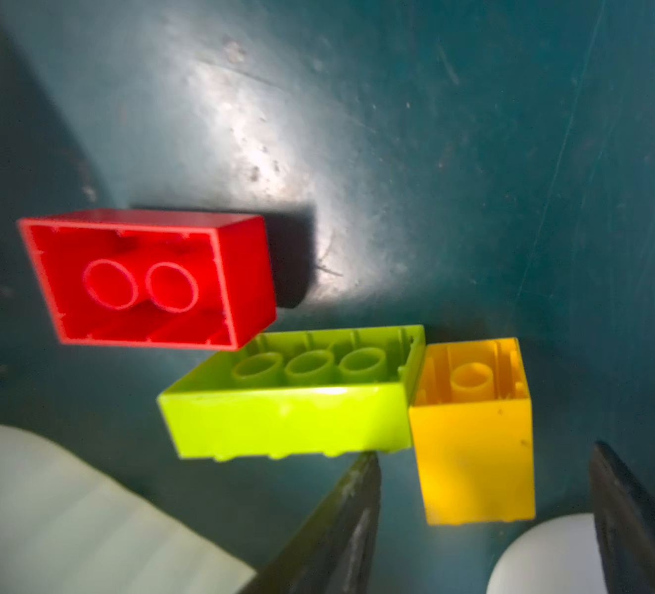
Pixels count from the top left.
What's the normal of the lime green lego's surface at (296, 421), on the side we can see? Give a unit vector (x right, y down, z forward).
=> [-0.37, 0.37, -0.85]
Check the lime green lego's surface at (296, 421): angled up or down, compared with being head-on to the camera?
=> down
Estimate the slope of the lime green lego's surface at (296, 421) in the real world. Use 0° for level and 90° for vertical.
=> 1°
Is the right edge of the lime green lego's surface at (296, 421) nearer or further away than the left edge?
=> nearer
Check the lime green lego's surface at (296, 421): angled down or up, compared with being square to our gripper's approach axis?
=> up
